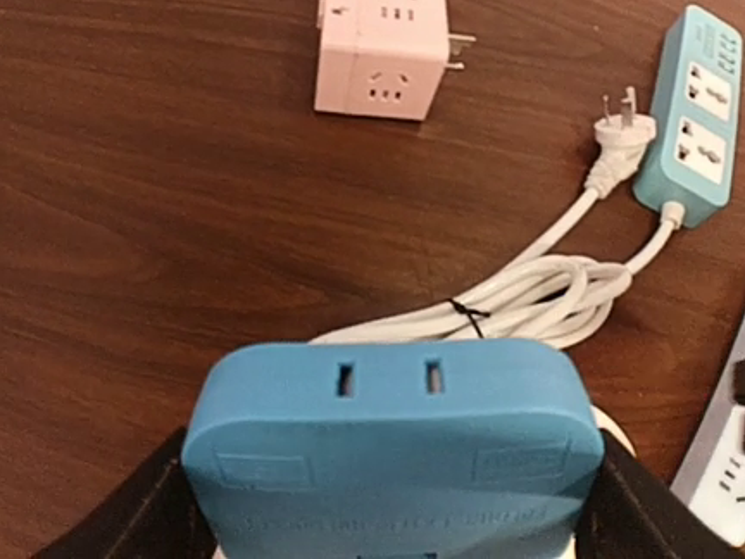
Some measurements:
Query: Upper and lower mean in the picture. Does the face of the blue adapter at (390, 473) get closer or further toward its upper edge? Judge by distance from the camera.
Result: Closer
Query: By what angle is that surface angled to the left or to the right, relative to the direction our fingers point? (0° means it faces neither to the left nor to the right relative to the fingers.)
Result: 2 degrees to the right
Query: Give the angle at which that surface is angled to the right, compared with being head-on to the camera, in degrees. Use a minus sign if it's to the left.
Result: 2
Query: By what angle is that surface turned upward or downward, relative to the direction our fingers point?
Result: 7 degrees upward
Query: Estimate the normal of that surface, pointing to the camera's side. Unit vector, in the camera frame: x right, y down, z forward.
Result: (0.00, 0.49, -0.87)
